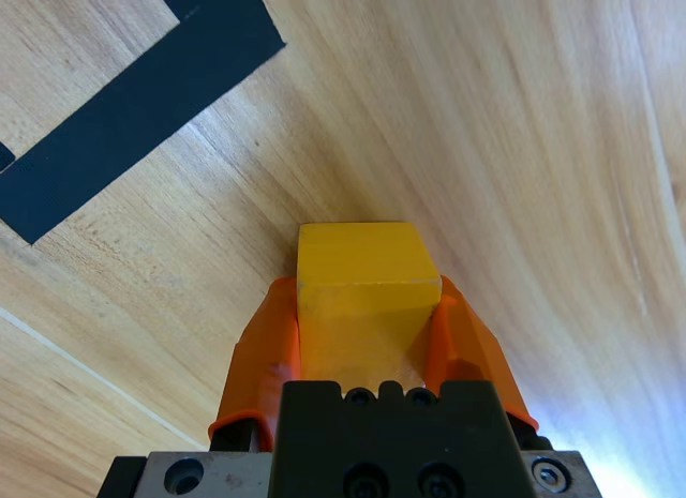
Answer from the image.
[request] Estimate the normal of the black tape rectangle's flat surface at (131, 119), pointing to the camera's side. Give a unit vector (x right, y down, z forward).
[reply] (0.12, 0.46, -0.88)
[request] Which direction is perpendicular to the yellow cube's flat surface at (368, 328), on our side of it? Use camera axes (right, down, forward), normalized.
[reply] (0.08, 0.47, -0.88)
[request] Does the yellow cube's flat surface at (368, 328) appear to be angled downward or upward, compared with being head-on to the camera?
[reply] Down
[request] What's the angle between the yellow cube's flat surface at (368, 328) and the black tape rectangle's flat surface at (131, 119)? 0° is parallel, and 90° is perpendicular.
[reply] 2 degrees
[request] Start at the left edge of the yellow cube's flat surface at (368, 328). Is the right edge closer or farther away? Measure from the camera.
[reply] Farther away
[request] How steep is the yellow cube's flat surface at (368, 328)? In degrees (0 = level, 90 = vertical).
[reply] 2 degrees
